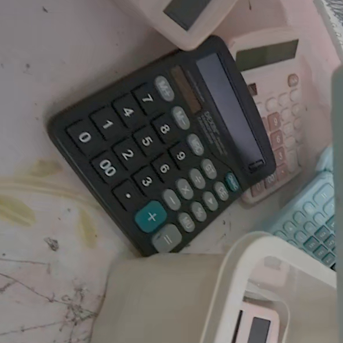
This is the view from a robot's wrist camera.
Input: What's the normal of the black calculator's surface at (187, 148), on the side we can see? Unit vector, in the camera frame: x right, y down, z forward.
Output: x=0.52, y=0.04, z=-0.85
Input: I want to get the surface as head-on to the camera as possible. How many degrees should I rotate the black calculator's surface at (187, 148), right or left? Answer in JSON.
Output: {"turn": "left", "degrees": 33}
